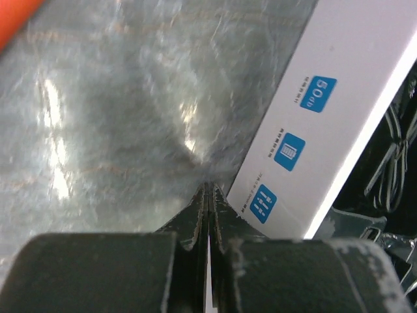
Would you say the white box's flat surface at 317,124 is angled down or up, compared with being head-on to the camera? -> Up
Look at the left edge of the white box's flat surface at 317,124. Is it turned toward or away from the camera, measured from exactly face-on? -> Away from the camera
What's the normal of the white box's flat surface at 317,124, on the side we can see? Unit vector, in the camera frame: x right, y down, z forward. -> [-0.87, -0.24, -0.44]
